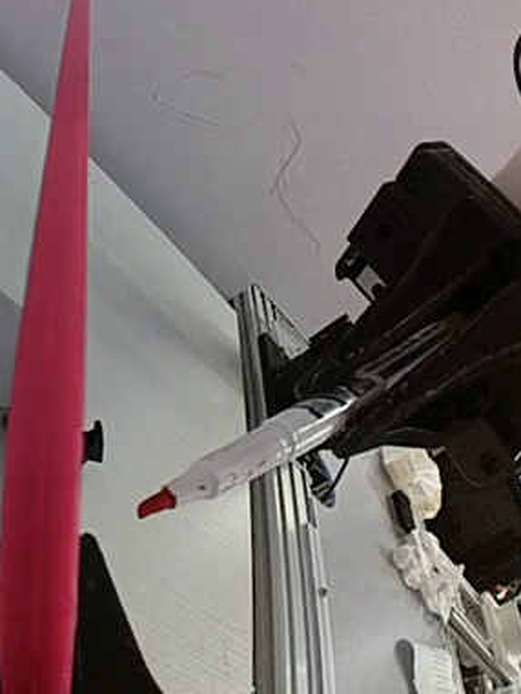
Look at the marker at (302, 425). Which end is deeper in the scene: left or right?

right

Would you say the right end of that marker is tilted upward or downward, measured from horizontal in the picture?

up

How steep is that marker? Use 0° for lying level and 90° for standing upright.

32°

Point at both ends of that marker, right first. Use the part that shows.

(457, 320) and (139, 516)

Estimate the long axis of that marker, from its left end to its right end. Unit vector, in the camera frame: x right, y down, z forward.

x=0.70, y=-0.32, z=0.64

